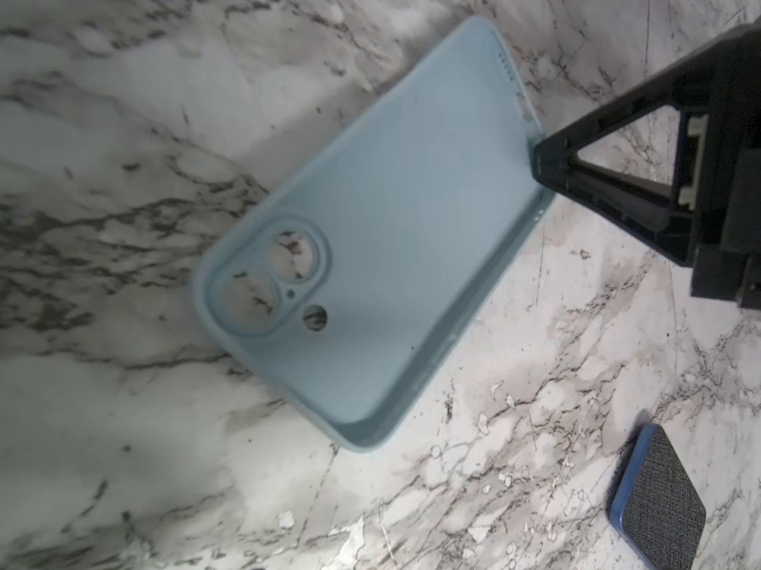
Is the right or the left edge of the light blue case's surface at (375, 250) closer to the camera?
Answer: Left.
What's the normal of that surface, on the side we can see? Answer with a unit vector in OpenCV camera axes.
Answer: [0.47, -0.08, -0.88]
